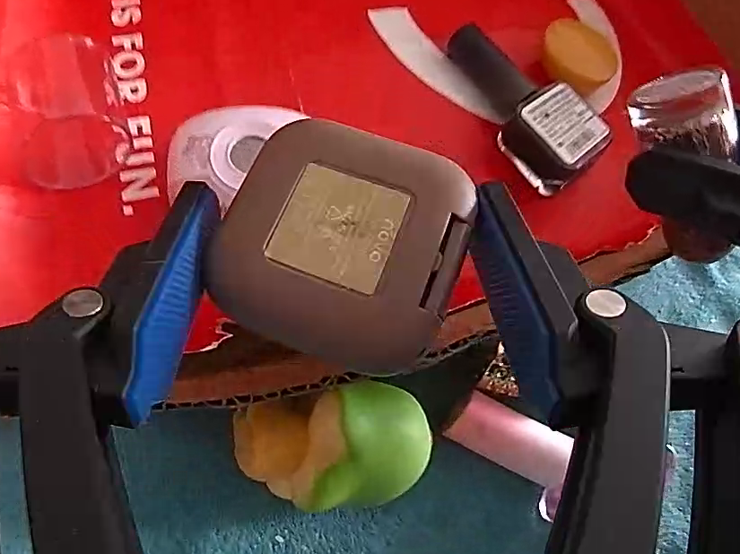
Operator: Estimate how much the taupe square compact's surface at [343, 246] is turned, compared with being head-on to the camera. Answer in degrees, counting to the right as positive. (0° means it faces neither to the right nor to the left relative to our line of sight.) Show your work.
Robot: Normal (right, down, forward): [0.05, -0.18, -0.98]
Result: 0
